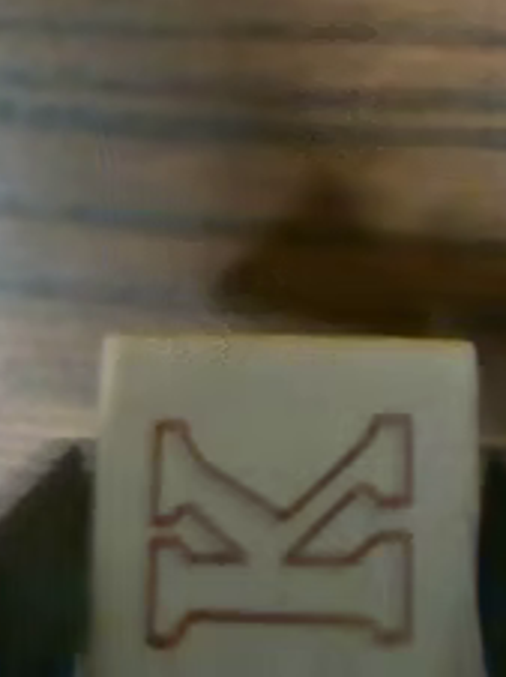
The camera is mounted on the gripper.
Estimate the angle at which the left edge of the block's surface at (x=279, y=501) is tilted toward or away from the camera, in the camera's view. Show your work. Normal (right, down, forward): [-0.03, 0.05, -1.00]
Result: 0°
